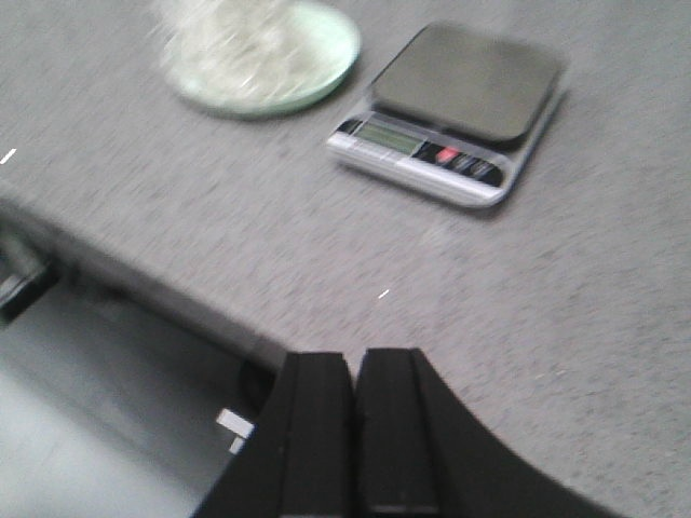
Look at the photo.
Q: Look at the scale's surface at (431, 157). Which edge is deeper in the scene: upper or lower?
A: The upper edge.
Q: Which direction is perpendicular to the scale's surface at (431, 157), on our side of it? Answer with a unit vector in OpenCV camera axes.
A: (-0.06, -0.55, -0.83)
